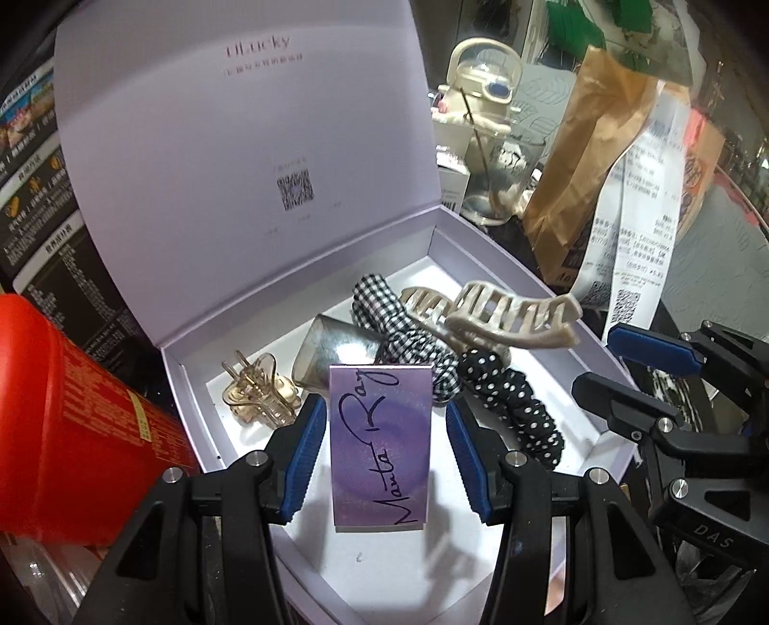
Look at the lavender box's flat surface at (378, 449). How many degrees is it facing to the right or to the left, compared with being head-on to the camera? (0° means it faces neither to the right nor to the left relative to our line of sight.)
4° right
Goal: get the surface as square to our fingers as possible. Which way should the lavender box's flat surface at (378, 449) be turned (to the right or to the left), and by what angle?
turn it 4° left
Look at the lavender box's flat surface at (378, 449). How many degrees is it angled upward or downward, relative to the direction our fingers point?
20° up
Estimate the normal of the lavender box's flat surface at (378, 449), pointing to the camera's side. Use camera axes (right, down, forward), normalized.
x=0.08, y=-0.13, z=-0.99
